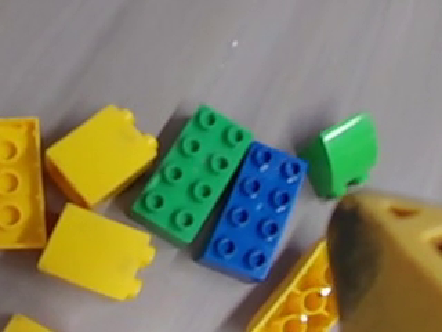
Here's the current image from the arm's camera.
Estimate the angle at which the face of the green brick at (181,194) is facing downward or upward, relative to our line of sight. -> upward by 13°
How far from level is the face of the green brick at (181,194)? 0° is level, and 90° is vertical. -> 1°
